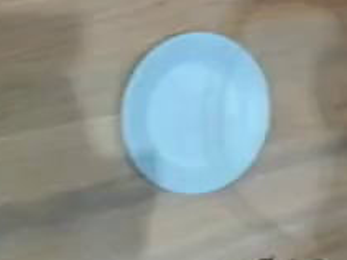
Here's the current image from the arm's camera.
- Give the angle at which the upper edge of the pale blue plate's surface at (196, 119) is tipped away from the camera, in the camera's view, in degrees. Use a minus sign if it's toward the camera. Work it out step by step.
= Normal (right, down, forward): [0.34, 0.07, -0.94]
Result: -3
